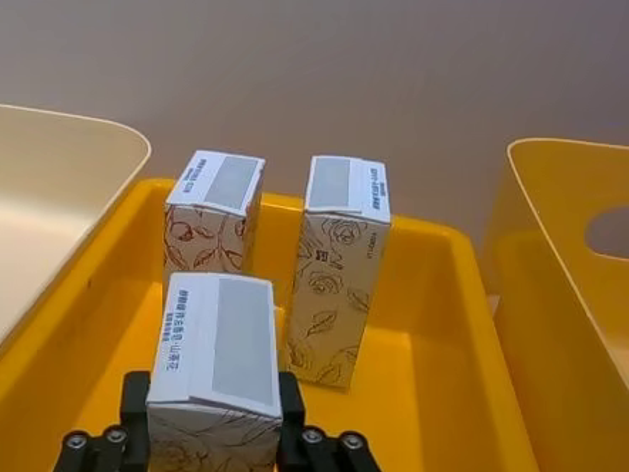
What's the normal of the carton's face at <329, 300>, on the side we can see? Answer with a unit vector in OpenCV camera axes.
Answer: x=-0.08, y=0.50, z=-0.86
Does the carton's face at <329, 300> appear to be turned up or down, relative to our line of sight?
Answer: down
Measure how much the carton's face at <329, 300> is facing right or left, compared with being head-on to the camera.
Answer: left by 4 degrees
